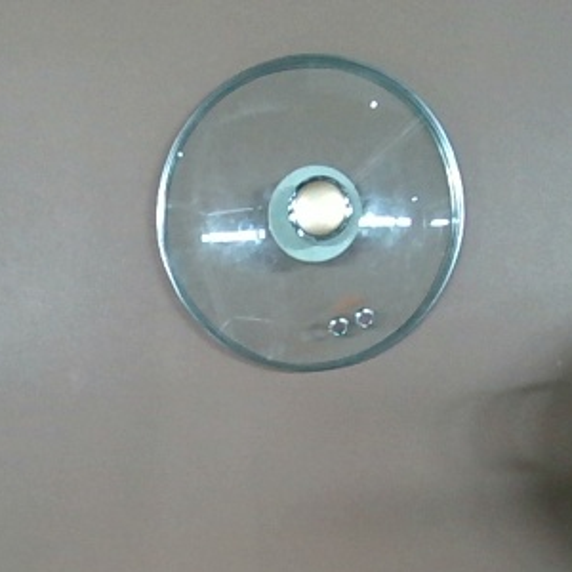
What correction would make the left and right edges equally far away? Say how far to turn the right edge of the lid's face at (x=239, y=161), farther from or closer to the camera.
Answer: turn it 1° closer to the camera
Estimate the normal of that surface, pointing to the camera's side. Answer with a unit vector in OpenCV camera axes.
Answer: (0.09, -0.06, -0.99)
